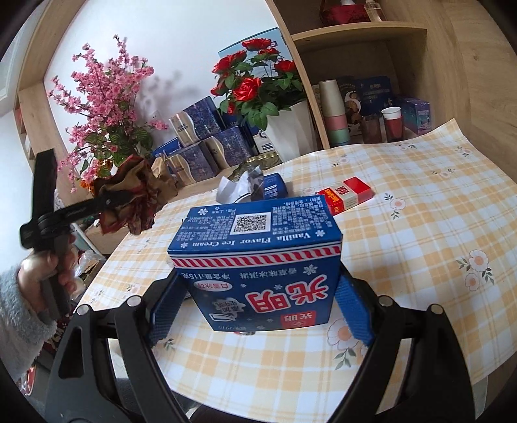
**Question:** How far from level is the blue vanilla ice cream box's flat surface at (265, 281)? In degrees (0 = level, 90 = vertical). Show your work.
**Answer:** Normal (right, down, forward): (-0.02, 0.48, -0.88)
Up: (-0.37, -0.77, -0.52)
Result: 85°

